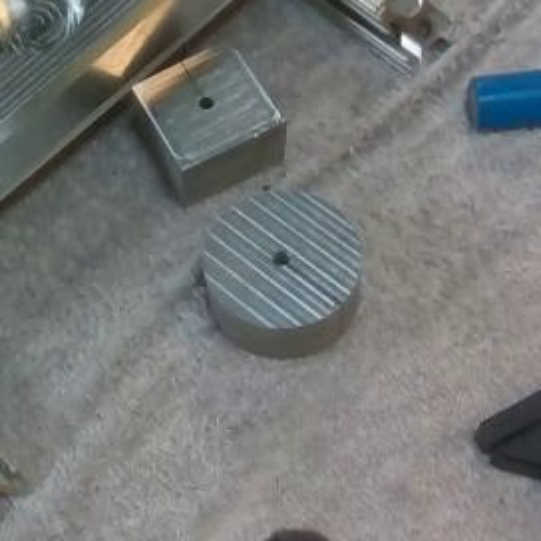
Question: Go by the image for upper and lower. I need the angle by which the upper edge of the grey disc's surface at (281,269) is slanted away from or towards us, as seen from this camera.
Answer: 21 deg away.

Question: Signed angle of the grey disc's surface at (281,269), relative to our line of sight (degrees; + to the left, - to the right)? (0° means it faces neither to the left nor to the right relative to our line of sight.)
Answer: 2

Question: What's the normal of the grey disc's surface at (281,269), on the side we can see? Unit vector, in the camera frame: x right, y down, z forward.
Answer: x=-0.03, y=-0.36, z=-0.93

